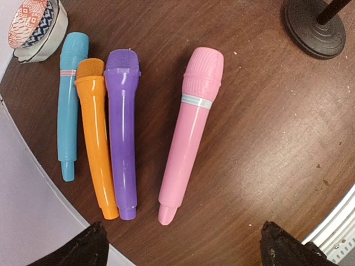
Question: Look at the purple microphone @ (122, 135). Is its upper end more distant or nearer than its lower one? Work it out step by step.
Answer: Ends: upper (124, 49); lower (129, 220)
Axis, lower to upper (right, down, forward): (0.02, -0.99, -0.16)
Result: Nearer.

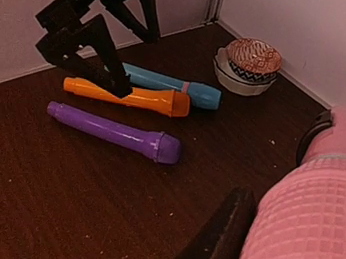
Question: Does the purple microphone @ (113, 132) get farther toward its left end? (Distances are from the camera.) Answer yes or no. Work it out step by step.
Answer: Ends: left (48, 106); right (180, 153)
Axis, right to left (right, down, forward): (-0.95, -0.24, 0.21)
Result: Yes.

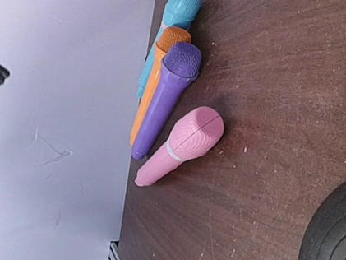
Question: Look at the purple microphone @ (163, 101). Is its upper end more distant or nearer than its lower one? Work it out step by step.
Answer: Ends: upper (192, 44); lower (136, 159)
Axis, lower to upper (right, down, forward): (0.35, -0.59, -0.73)
Result: Nearer.

